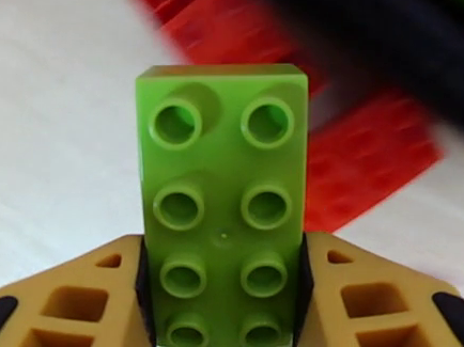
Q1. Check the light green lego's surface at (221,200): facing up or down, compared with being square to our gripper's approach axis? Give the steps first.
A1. Normal (right, down, forward): (-0.01, 0.31, -0.95)
Fingers: (-0.03, -0.71, 0.71)
Result: up

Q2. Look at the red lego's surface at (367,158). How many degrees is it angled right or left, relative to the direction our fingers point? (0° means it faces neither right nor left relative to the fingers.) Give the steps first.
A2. Normal (right, down, forward): (-0.11, 0.24, -0.96)
Fingers: (-0.03, -0.71, 0.71)
Result: 9° left

